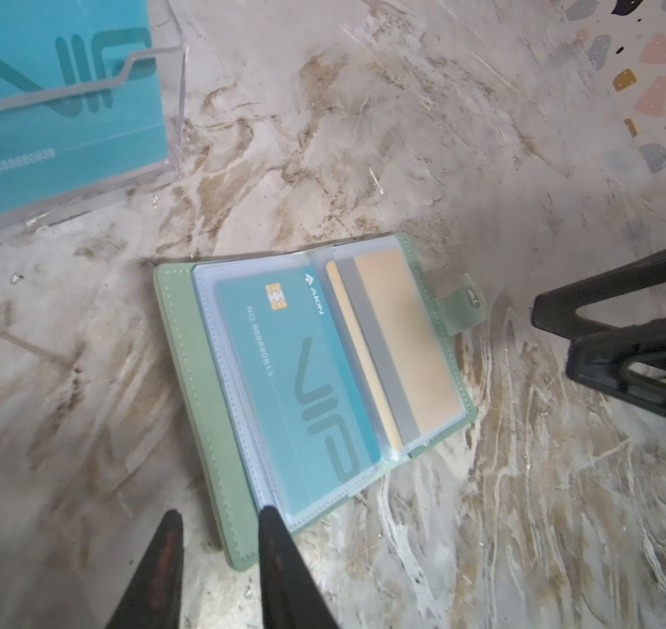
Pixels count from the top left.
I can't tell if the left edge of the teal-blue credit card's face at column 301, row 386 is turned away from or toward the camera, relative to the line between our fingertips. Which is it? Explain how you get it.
Normal (right, down, forward): (0.65, -0.31, -0.70)
Line between the fingertips: (0.95, 0.00, 0.31)
Result: Toward the camera
